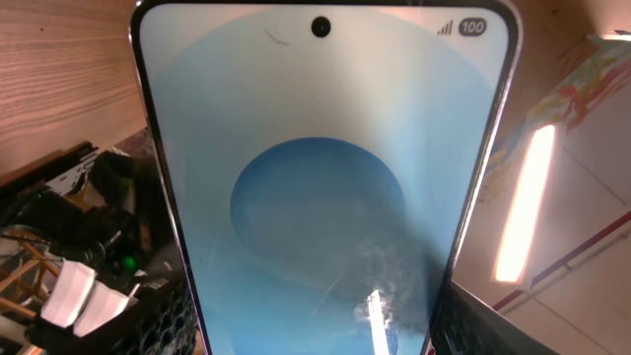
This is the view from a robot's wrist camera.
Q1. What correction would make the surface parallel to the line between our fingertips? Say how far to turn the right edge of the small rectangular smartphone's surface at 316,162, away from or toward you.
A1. turn it 2° away from me

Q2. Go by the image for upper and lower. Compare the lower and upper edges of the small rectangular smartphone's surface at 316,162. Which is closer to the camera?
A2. upper

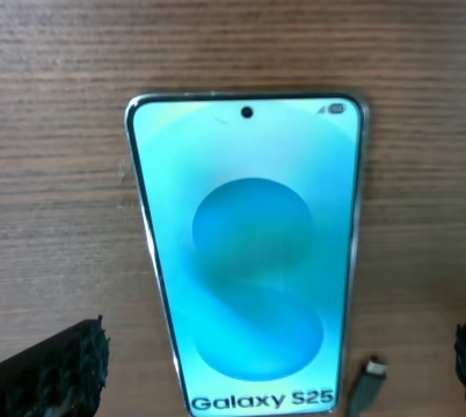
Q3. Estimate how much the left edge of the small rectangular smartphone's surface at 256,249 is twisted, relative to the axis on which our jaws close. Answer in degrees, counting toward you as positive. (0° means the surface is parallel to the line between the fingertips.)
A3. 5

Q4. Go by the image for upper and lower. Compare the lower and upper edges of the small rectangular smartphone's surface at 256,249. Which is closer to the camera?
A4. upper

